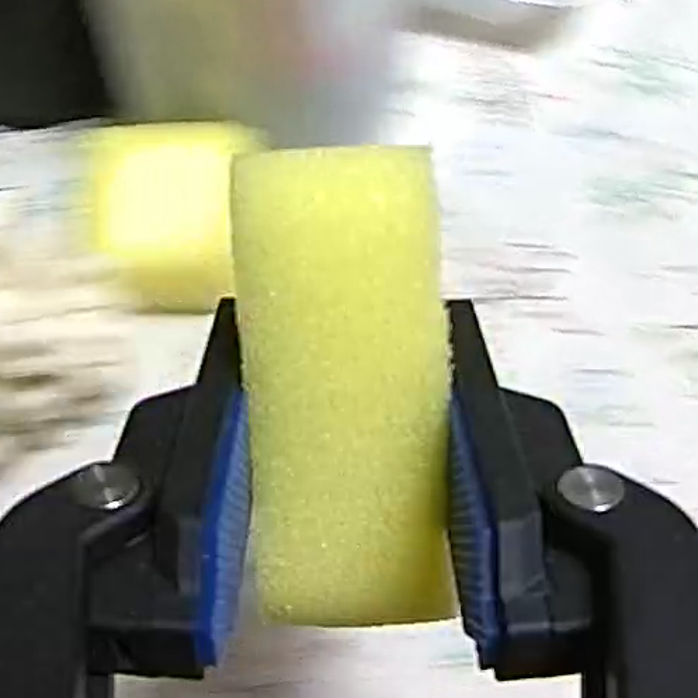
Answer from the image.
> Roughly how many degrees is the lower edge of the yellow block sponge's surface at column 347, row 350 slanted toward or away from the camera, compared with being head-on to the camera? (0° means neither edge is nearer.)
0 deg
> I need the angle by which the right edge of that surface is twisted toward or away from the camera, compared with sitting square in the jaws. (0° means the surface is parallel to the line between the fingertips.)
1 deg toward
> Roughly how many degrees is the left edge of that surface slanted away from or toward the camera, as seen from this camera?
0 deg
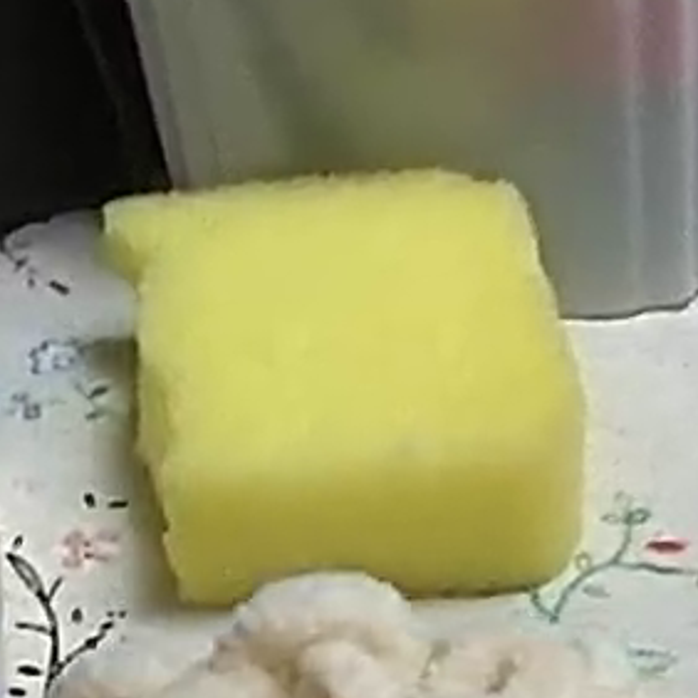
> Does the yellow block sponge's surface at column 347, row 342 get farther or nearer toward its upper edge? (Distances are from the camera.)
Farther
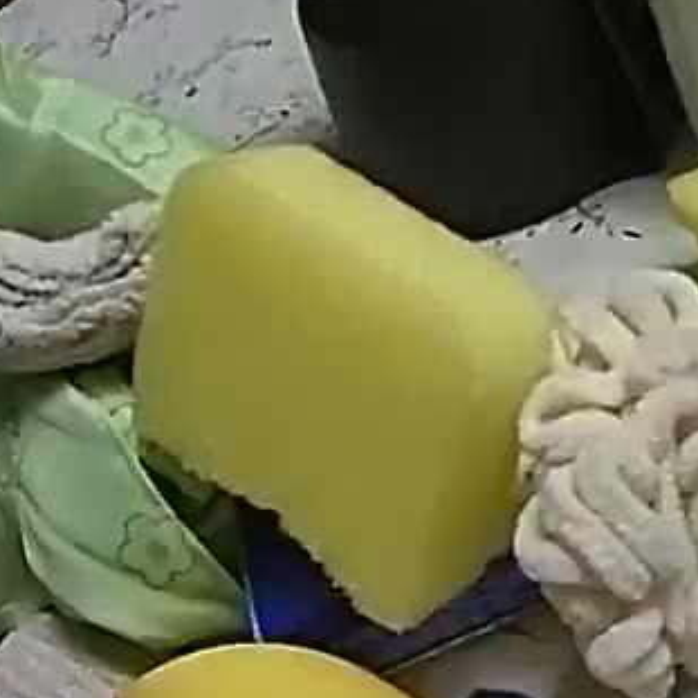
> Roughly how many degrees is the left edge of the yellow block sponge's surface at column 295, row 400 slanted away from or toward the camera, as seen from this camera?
40 deg away
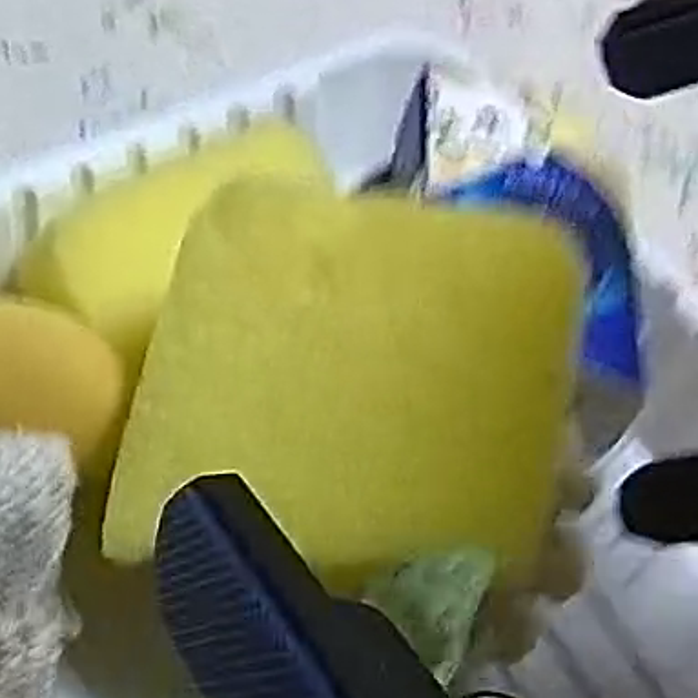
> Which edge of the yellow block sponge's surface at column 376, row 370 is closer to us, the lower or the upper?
Lower
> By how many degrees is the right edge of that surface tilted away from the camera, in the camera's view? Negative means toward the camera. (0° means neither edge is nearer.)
6
